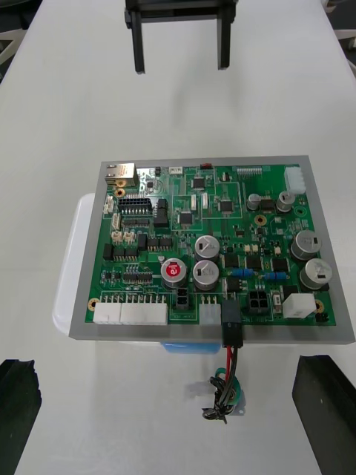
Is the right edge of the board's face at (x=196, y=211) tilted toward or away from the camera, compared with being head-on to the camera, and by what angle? toward by 2°
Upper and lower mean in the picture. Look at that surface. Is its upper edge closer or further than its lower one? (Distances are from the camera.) further
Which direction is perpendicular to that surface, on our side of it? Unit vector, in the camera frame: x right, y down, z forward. (-0.08, -0.49, -0.87)
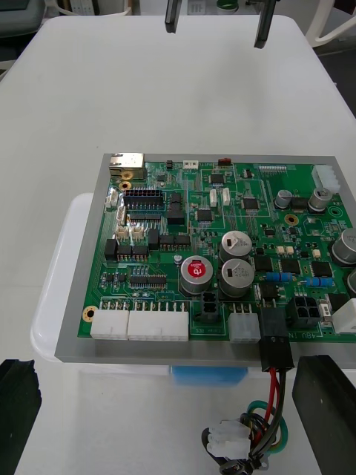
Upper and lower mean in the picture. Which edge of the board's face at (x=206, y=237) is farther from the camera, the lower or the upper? upper
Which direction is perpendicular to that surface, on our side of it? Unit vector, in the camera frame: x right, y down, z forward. (-0.01, -0.59, -0.81)
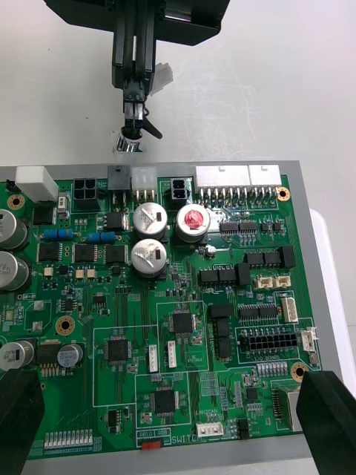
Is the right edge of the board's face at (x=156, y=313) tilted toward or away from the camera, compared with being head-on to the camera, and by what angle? away by 1°
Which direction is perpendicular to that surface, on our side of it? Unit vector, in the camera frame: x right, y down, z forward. (0.09, -0.28, -0.96)
